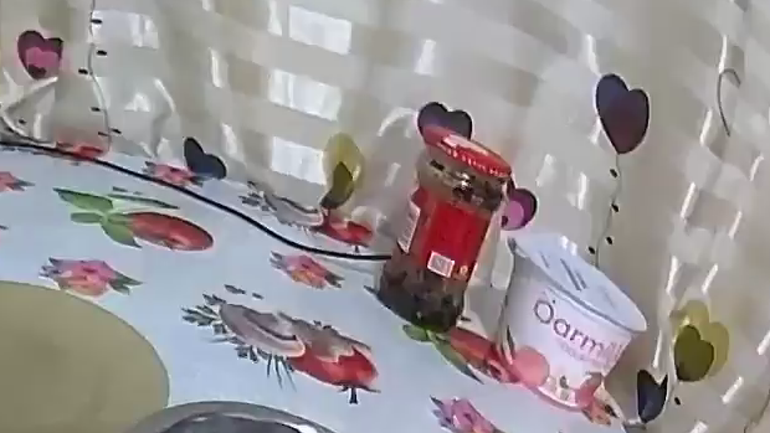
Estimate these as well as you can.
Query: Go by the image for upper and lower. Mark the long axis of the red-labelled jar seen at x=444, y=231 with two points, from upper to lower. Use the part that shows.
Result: x=468, y=138 and x=414, y=323
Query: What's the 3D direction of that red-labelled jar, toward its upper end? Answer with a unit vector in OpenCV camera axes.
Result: [0.30, -0.91, -0.28]
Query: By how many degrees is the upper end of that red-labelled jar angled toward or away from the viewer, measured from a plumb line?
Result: 2° toward the viewer
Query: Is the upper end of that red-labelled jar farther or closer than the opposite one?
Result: closer
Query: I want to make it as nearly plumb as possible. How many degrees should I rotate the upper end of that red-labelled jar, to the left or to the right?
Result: turn it 2° to the right
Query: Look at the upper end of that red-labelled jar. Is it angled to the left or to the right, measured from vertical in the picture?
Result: to the right
